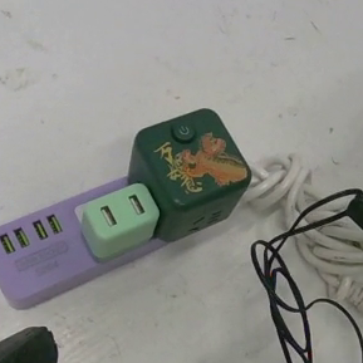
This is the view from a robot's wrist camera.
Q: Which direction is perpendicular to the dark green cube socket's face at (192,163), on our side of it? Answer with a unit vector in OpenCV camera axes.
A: x=0.18, y=-0.45, z=-0.88
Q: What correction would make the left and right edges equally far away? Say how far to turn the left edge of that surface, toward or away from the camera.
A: Turn it 13° away from the camera
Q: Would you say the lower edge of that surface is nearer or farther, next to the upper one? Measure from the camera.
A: Nearer
